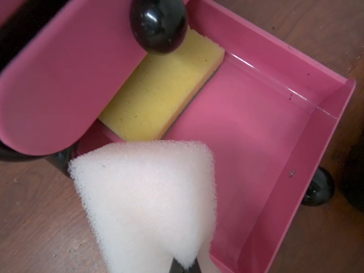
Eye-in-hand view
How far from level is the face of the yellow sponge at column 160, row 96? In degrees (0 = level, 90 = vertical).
7 degrees

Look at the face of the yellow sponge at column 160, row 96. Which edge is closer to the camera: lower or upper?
Lower

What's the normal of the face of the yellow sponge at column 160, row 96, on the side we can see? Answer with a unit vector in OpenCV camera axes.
x=0.02, y=-0.27, z=-0.96

